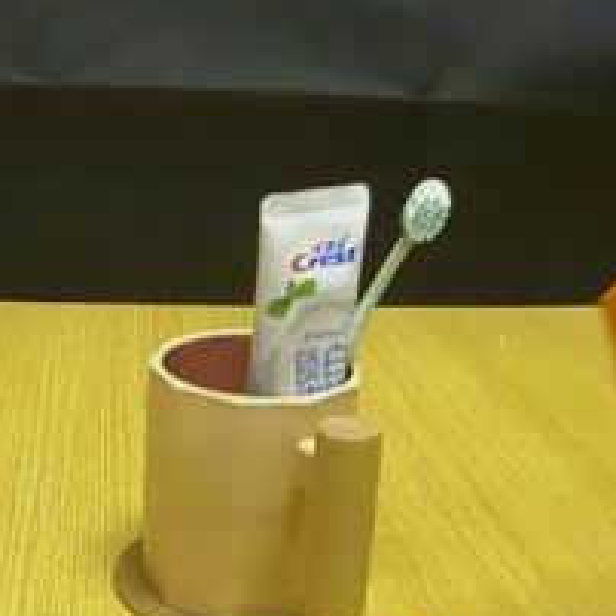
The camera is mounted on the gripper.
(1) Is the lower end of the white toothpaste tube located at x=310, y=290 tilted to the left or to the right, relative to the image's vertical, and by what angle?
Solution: 7 degrees to the left.
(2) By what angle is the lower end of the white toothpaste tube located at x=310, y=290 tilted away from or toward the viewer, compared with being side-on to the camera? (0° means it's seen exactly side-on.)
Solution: 16 degrees away from the viewer.
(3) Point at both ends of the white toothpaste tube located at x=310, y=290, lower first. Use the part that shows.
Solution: x=296, y=399 and x=323, y=180
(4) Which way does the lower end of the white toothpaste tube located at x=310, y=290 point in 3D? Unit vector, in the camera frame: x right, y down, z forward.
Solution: [-0.10, 0.95, 0.29]
